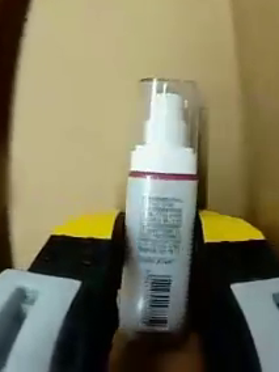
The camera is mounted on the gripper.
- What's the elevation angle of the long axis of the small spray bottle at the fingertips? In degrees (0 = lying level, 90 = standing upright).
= 9°.
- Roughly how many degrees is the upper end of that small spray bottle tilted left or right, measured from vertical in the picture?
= 4° right.
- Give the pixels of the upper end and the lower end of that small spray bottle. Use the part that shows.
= 171,79 and 152,335
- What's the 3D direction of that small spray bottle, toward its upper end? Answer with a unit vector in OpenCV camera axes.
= (0.09, -0.99, 0.07)
